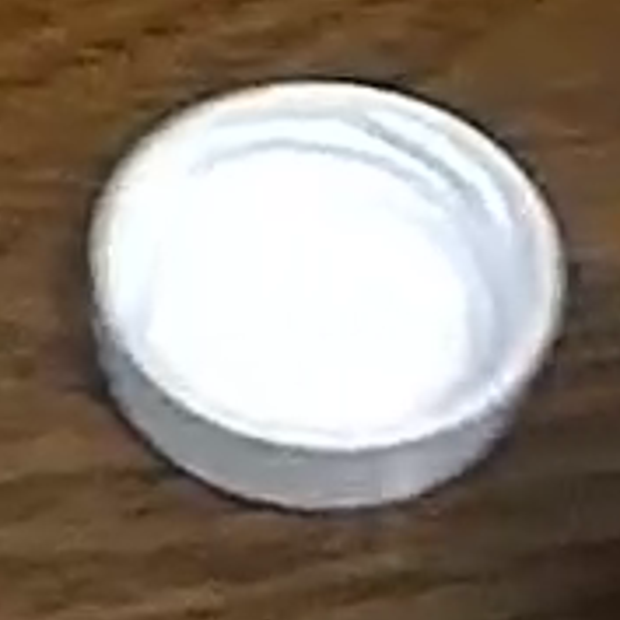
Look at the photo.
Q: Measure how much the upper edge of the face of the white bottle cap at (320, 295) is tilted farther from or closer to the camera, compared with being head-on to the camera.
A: 33 deg farther
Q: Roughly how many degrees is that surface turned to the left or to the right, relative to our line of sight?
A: 9 deg right
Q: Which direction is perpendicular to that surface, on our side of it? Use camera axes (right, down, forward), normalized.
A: [0.12, -0.54, -0.84]
